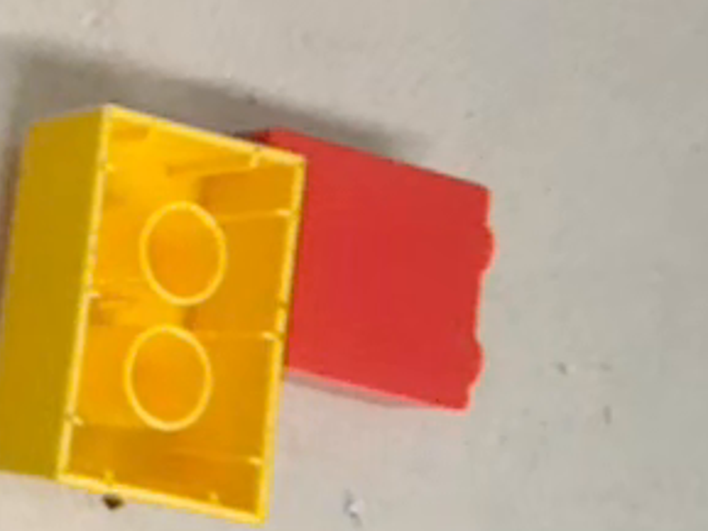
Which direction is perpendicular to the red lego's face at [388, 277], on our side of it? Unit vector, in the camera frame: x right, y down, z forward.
[0.65, -0.06, -0.76]
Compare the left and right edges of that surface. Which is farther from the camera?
the right edge
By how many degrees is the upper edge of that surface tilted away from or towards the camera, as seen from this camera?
away from the camera by 4 degrees
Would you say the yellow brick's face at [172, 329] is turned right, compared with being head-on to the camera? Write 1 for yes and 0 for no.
1
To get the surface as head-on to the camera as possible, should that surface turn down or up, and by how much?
turn it down by 6 degrees
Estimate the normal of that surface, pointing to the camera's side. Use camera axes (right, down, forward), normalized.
[0.57, -0.13, -0.81]
